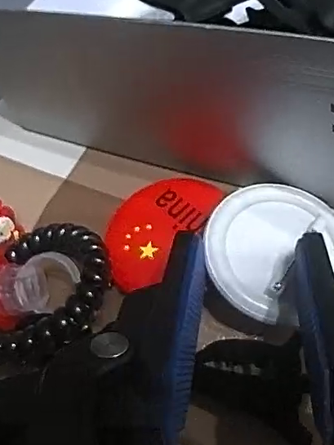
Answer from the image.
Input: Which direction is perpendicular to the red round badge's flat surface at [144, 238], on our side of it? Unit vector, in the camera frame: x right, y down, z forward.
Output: (-0.32, -0.52, -0.79)
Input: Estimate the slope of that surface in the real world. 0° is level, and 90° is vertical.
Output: 3°
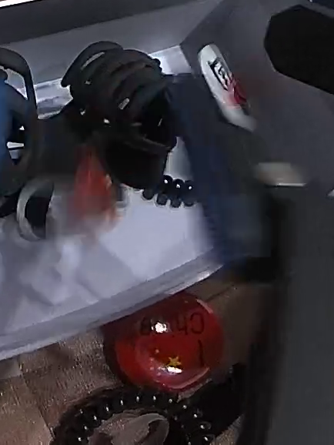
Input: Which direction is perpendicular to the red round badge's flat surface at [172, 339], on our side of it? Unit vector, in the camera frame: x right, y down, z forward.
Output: (0.37, -0.25, -0.89)
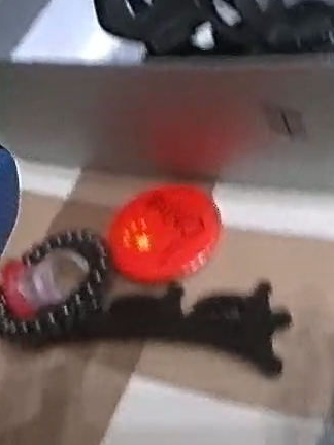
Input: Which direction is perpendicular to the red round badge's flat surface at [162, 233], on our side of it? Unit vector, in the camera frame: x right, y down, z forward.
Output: (-0.32, -0.53, -0.78)
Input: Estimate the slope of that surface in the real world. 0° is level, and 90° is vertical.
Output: 4°
